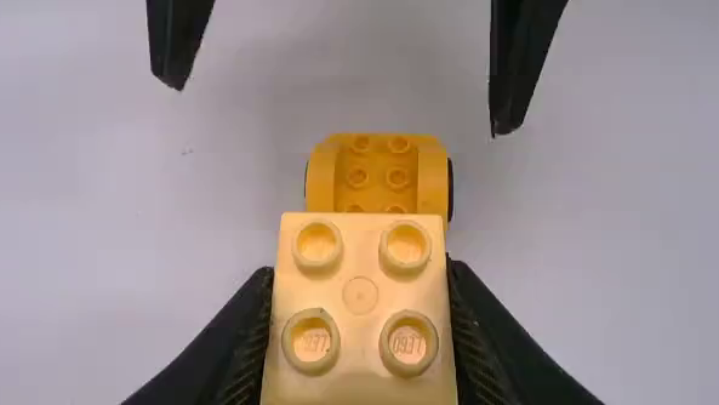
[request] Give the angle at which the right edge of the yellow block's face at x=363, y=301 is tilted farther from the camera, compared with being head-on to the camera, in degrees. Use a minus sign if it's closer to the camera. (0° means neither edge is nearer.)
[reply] 1
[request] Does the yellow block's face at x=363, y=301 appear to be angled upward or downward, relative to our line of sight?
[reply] upward
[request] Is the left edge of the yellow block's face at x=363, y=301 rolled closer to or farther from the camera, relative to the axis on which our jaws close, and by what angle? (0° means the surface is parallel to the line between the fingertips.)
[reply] 1 degree closer to the camera
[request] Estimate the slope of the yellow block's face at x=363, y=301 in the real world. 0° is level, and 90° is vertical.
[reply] 7 degrees
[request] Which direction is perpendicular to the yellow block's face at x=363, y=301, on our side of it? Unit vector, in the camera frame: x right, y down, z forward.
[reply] [0.02, -0.38, -0.92]
